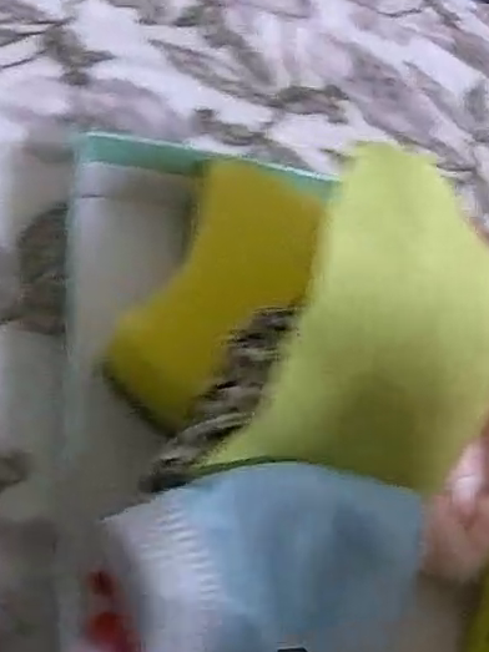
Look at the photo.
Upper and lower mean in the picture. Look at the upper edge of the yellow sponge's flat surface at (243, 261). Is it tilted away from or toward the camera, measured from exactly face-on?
away from the camera
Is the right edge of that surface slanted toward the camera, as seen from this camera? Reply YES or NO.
NO
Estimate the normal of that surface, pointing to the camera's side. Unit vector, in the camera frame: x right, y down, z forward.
(0.34, -0.53, -0.77)
